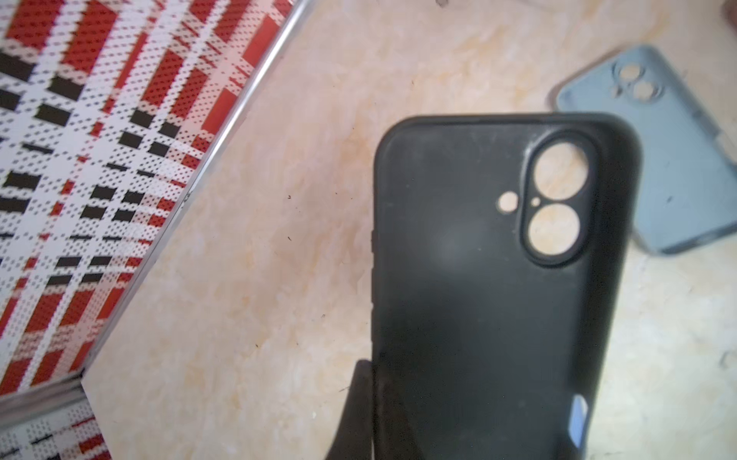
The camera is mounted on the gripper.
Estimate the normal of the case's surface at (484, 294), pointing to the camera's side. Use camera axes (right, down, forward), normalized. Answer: [-0.04, 0.23, -0.97]
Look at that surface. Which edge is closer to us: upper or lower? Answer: upper
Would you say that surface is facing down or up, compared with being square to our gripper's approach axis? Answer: up
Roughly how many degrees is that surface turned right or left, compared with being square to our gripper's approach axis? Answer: left by 2 deg
